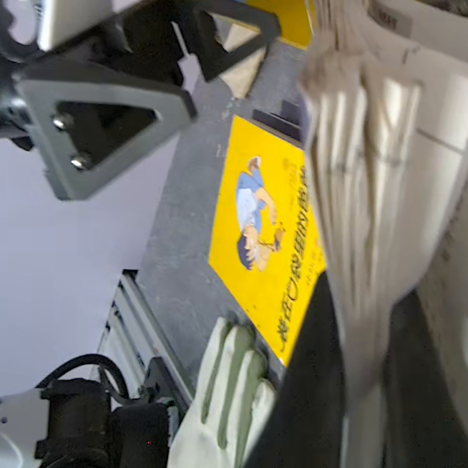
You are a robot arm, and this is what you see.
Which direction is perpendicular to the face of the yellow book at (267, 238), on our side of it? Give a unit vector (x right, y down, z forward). [-0.89, 0.00, -0.46]
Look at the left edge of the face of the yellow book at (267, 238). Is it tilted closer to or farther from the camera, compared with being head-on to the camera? Farther
